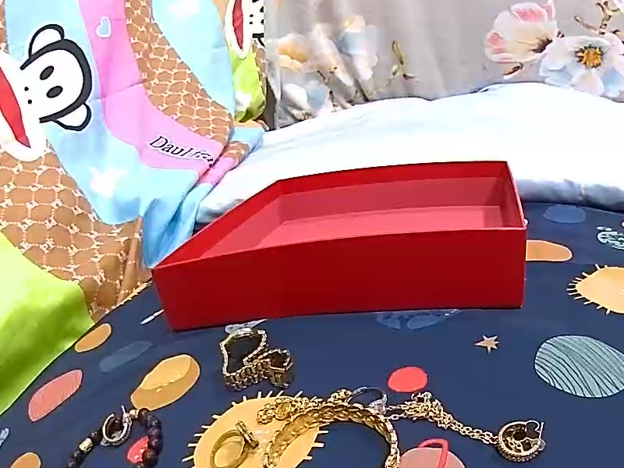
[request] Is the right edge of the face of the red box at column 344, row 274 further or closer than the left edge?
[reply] Closer
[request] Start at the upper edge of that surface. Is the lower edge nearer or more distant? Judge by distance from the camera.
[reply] More distant
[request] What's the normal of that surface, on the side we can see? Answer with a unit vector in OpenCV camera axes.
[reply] [-0.29, 0.33, -0.90]
